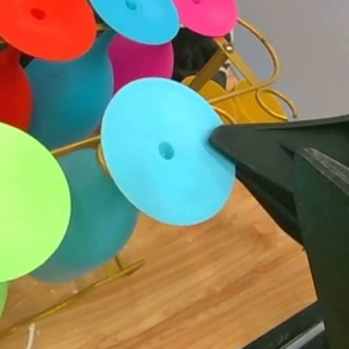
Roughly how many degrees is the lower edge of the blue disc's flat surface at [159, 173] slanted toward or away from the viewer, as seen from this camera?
Toward by 23°
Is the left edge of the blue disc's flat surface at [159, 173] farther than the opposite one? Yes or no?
No
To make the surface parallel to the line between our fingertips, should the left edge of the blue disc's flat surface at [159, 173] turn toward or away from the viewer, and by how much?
Turn it away from the viewer by 27°
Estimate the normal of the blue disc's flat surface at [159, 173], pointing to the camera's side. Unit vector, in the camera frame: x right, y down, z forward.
[0.51, -0.34, -0.79]
